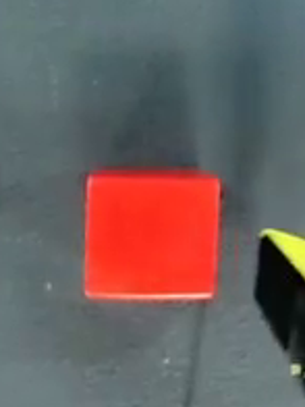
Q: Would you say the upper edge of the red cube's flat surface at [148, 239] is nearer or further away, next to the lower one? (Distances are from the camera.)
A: Nearer
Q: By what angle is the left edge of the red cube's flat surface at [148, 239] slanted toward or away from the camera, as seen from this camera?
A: 2° toward
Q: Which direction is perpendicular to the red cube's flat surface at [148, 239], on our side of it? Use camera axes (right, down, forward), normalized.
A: [0.04, 0.14, -0.99]
